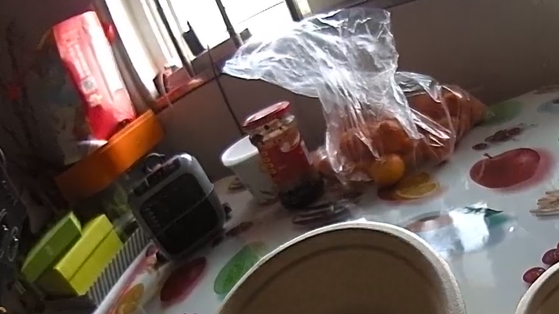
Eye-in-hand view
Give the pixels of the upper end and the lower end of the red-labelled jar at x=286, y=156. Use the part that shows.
x=266, y=107 and x=306, y=206
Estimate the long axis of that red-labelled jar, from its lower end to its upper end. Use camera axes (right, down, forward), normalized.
(-0.38, -0.88, -0.29)
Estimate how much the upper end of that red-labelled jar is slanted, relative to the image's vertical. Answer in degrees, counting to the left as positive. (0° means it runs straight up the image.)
22
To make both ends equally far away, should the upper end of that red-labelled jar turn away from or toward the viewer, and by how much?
turn it away from the viewer by 17 degrees
